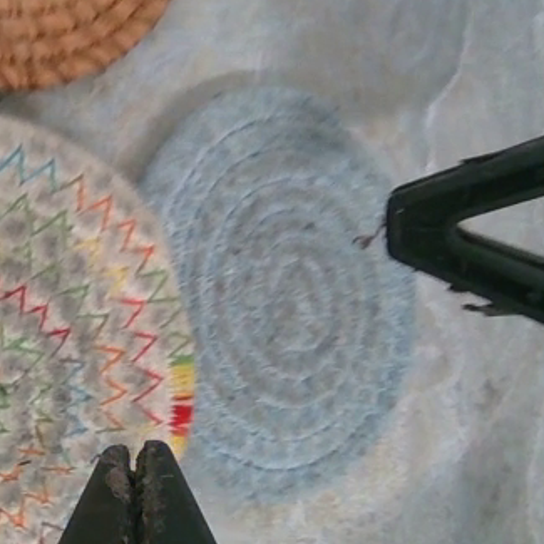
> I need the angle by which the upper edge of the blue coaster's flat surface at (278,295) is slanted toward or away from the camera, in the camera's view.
2° toward
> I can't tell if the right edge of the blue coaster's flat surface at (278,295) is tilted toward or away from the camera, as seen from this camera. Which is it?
Away
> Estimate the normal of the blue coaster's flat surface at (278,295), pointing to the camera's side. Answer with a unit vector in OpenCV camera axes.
(0.68, 0.00, -0.73)
